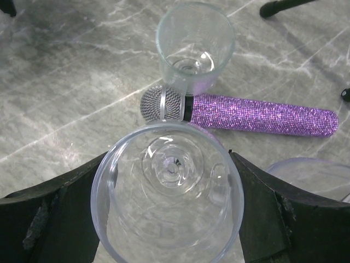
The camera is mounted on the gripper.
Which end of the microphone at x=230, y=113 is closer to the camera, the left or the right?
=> Left
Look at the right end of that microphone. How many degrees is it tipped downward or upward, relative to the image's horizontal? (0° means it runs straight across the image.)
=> Down by 7 deg
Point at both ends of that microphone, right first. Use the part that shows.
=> x=337, y=127 and x=140, y=101
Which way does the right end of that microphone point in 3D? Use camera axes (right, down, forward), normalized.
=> [0.99, 0.12, 0.09]
